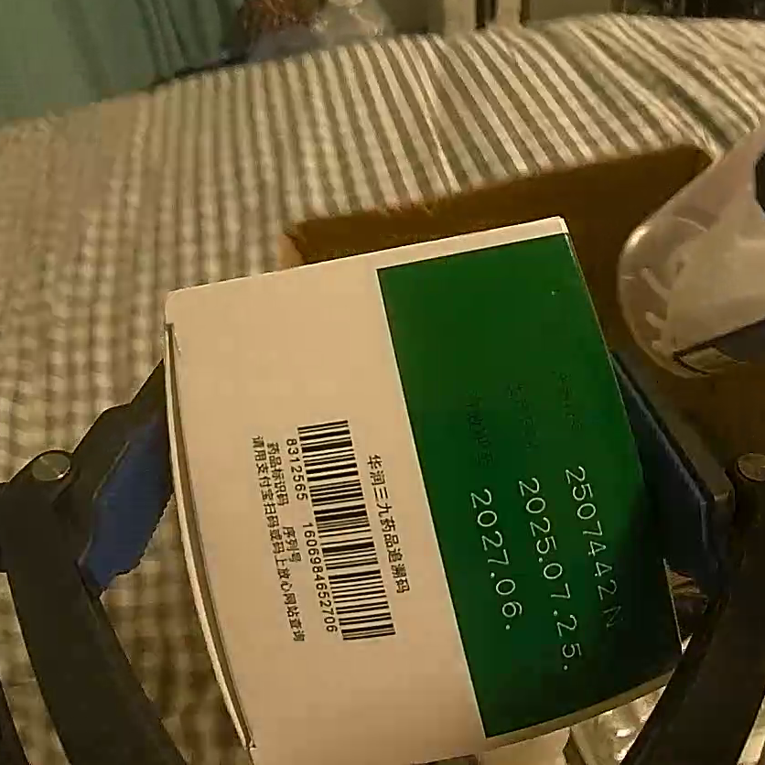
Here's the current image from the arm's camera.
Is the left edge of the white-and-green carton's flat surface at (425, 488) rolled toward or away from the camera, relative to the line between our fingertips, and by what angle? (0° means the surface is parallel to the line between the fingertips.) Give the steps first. Normal (right, down, forward): (-0.04, -0.19, -0.98)
Line between the fingertips: (1.00, 0.01, -0.02)
Result: away by 1 degree
